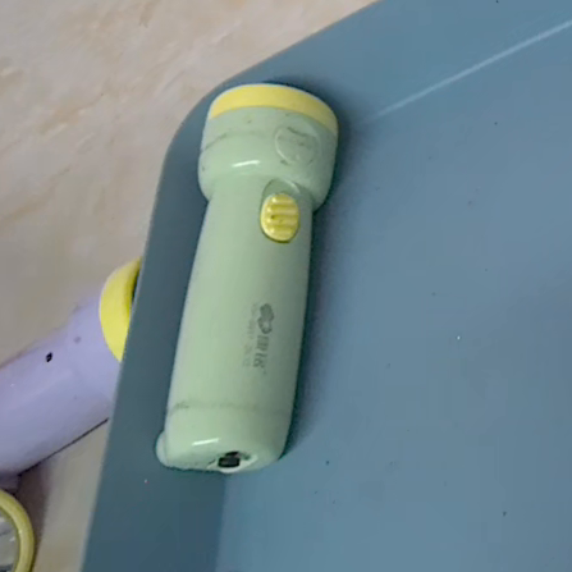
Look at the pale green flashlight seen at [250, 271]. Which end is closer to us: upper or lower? the lower end
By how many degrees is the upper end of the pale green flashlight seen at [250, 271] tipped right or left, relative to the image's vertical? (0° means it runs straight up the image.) 8 degrees right
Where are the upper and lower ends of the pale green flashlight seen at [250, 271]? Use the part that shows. [275, 84] and [223, 471]
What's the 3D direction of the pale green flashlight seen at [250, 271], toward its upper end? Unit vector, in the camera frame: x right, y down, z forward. x=0.08, y=-0.94, z=0.34
